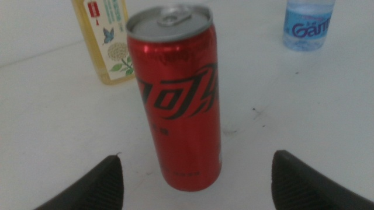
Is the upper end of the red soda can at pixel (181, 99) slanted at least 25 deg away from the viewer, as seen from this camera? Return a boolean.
False
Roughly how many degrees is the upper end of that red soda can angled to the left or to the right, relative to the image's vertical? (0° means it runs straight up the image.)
5 deg left.
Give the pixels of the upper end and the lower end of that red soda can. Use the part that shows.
(172, 4) and (190, 191)
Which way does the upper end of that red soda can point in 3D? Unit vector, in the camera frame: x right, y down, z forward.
[-0.07, -0.82, -0.56]
